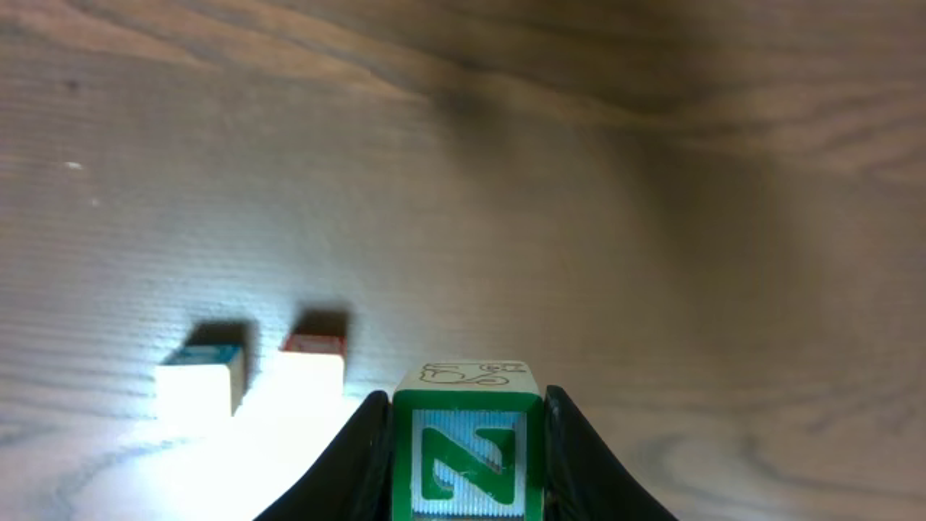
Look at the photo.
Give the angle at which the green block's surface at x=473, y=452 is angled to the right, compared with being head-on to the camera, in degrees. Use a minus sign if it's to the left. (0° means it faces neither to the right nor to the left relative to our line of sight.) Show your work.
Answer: Normal (right, down, forward): x=0.05, y=-0.08, z=-1.00
Result: 4
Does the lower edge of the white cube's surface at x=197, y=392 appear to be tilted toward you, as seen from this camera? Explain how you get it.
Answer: Normal (right, down, forward): x=0.25, y=0.15, z=-0.96
Result: No.
